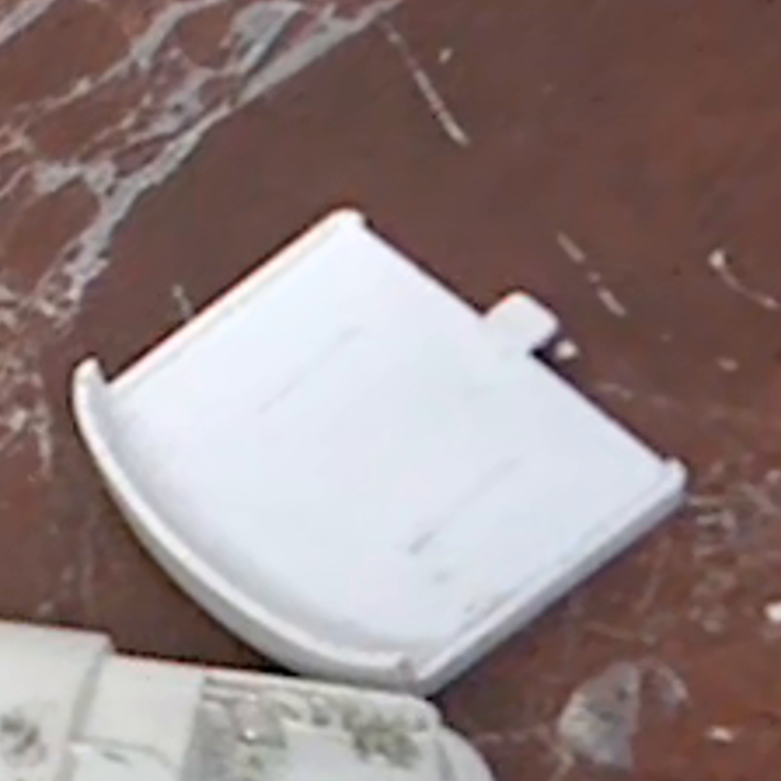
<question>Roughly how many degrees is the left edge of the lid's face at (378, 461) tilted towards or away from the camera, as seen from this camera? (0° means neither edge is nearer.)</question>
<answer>away from the camera by 3 degrees</answer>
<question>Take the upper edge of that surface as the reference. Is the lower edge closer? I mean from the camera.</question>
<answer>yes</answer>
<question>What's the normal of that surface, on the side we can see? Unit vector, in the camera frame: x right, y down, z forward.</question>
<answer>[-0.04, -0.60, -0.80]</answer>
